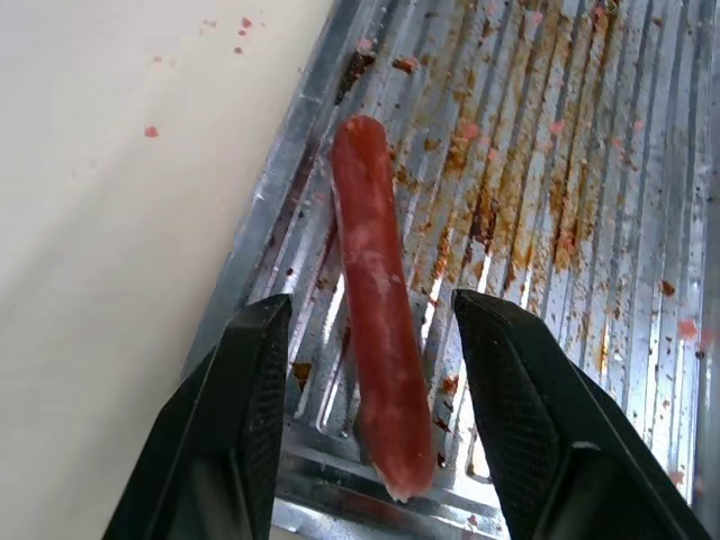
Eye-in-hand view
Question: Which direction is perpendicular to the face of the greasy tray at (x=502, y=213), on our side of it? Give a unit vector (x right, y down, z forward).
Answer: (0.12, -0.27, -0.95)

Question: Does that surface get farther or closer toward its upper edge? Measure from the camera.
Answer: farther

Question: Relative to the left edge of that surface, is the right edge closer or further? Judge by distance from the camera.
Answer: further

